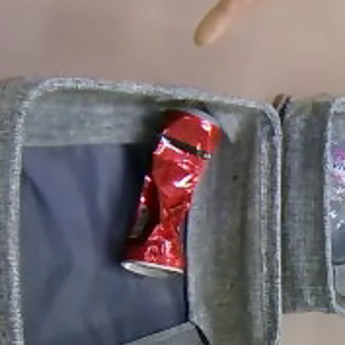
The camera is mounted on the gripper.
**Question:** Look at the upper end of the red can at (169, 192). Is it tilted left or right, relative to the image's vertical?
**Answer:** right

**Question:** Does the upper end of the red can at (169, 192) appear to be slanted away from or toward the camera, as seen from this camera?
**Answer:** away

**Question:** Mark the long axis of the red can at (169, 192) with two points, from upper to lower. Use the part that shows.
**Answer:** (198, 111) and (144, 274)

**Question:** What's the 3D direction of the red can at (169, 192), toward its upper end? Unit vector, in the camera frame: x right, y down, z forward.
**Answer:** (0.31, -0.93, 0.22)

